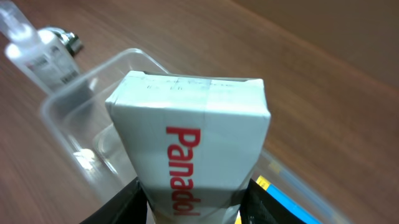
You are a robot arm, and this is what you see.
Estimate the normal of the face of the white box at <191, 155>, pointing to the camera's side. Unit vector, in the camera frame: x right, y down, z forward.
(-0.03, 0.57, -0.82)
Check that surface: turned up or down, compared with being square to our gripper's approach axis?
down
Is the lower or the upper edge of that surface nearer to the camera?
upper
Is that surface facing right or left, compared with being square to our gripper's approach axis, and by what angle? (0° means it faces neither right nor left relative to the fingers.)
2 degrees left
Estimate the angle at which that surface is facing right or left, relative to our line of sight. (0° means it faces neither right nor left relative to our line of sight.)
5 degrees left
